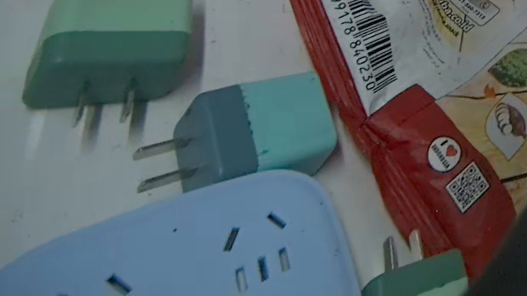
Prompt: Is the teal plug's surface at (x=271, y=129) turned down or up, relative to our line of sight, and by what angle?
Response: Up by 32 degrees.

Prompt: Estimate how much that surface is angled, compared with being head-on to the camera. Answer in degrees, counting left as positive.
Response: -20

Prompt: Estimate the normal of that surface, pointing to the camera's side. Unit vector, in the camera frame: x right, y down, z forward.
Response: [0.29, -0.49, -0.82]

